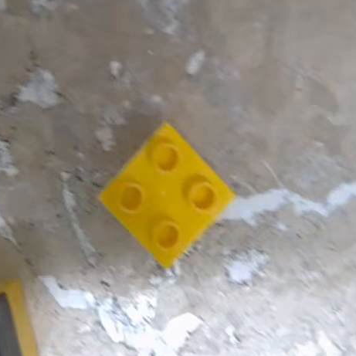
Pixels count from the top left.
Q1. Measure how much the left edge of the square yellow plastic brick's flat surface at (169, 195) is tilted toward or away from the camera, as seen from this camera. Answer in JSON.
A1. {"direction": "toward", "degrees": 2}

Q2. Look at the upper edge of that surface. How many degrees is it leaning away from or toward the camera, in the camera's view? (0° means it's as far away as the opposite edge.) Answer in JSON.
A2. {"direction": "toward", "degrees": 3}

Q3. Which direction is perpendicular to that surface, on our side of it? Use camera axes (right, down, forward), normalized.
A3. (0.05, 0.02, -1.00)

